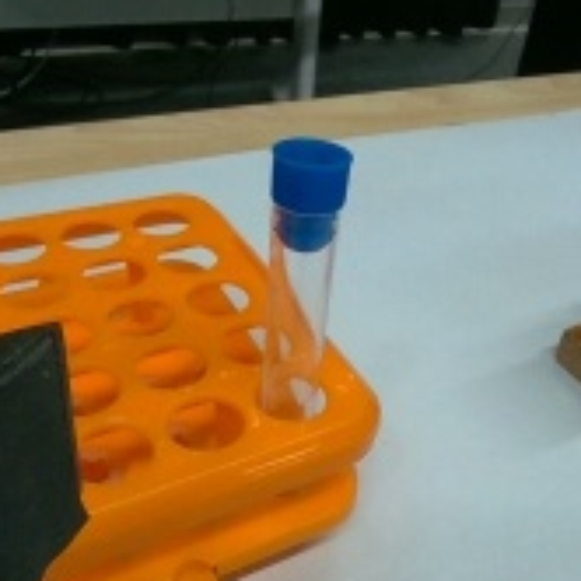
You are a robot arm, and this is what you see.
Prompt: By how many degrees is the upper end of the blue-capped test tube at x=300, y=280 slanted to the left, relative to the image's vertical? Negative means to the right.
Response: -5

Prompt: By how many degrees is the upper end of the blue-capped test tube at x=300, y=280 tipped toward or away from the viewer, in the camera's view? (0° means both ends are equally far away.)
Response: toward the viewer by 34 degrees

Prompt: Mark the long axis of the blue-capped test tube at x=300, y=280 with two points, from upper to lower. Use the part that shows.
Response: x=314, y=139 and x=287, y=418

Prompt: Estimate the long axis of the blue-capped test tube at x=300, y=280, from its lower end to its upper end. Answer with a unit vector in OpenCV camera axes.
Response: (0.07, -0.83, -0.56)

